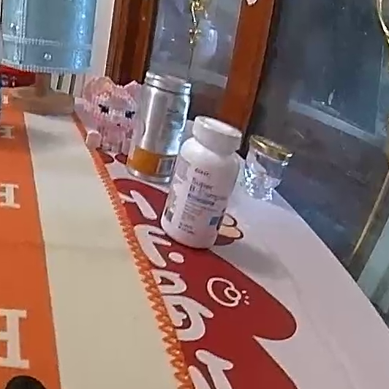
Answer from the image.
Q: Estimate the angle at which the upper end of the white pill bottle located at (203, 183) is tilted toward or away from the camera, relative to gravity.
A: 6 deg away from the camera.
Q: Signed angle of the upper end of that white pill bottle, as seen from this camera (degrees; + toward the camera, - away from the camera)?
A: 12
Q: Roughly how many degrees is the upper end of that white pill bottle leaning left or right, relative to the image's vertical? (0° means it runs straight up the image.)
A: 14 deg right.
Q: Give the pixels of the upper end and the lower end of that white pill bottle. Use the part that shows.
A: (217, 120) and (186, 245)
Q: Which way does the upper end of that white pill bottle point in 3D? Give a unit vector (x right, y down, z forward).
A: x=0.27, y=-0.93, z=-0.24
